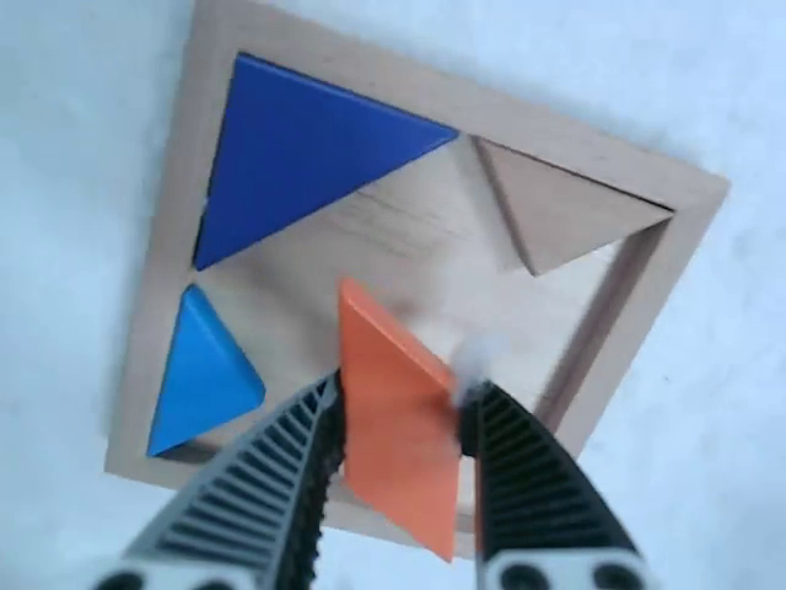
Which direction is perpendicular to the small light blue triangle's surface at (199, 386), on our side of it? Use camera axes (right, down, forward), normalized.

(0.02, 0.30, -0.95)

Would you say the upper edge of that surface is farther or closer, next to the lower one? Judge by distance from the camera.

Closer

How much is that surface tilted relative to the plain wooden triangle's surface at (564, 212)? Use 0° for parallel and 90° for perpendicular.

5 deg

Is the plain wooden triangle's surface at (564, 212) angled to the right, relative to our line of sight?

Yes

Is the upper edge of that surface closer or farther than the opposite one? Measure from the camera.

Closer

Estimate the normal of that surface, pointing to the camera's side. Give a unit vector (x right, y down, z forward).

(0.10, 0.32, -0.94)

